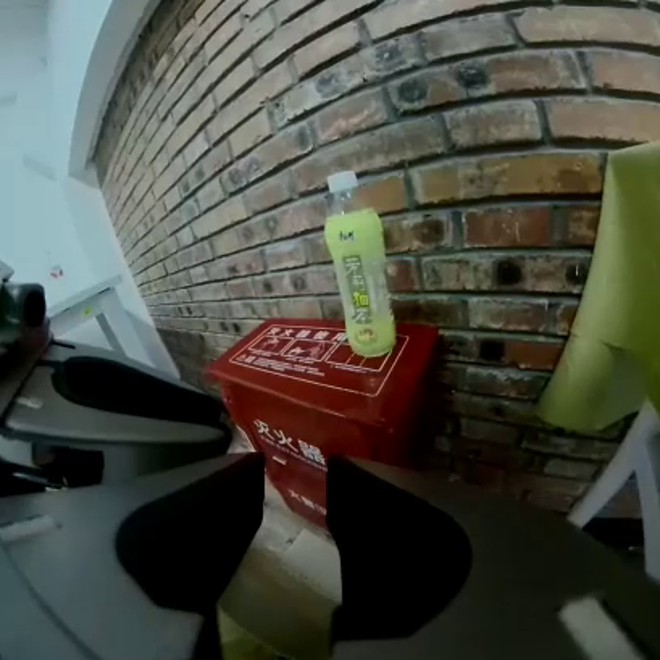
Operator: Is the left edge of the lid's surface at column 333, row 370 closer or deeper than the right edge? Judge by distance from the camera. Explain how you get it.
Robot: Normal (right, down, forward): x=-0.26, y=-0.84, z=-0.48
Result: deeper
